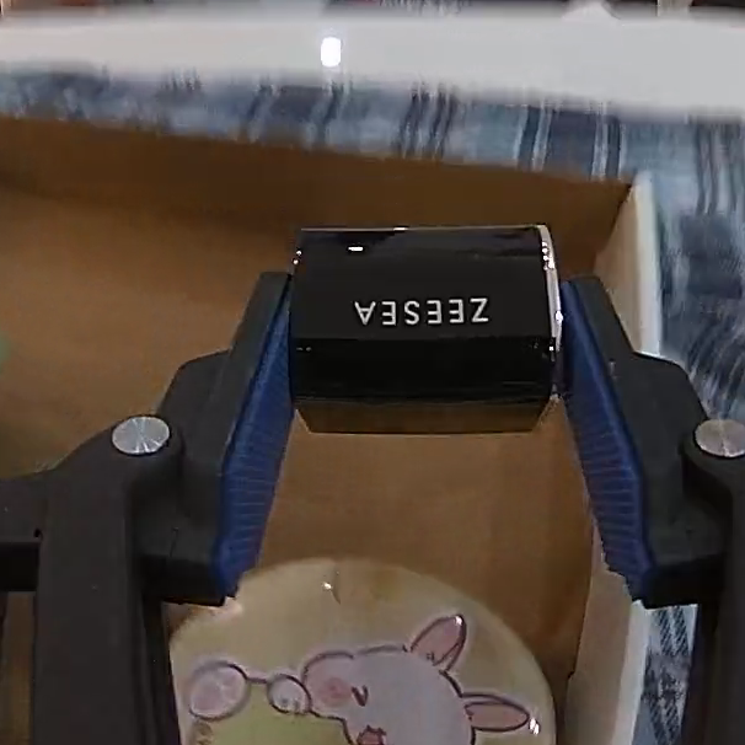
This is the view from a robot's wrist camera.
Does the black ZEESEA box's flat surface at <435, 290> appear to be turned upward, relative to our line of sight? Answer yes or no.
yes
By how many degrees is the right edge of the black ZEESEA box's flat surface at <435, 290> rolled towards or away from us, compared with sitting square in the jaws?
1° away
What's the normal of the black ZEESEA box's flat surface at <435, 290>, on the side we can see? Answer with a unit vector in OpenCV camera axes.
(-0.03, -0.44, -0.90)
